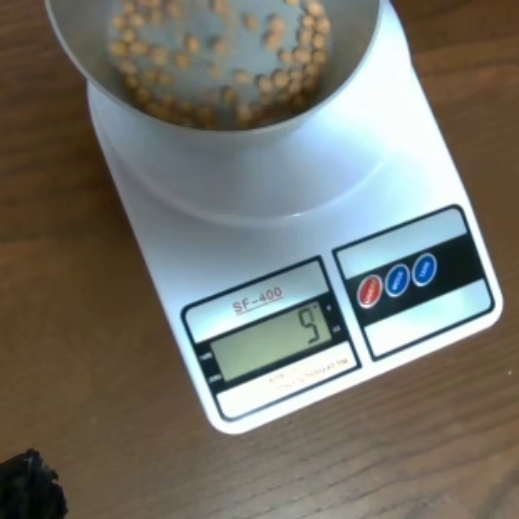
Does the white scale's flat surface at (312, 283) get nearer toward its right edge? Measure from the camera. No
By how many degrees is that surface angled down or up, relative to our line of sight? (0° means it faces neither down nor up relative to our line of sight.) Up by 2 deg
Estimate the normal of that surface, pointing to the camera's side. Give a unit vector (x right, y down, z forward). [0.07, -0.08, -0.99]
